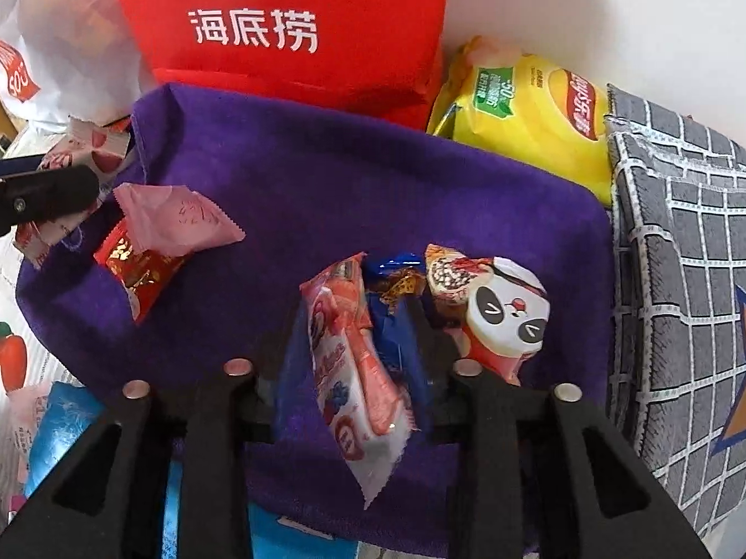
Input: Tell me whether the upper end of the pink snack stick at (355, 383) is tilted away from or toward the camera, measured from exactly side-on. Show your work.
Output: Ends: upper (326, 261); lower (386, 503)
Axis, lower to upper (right, down, forward): (-0.25, -0.78, 0.57)
Result: Away from the camera.
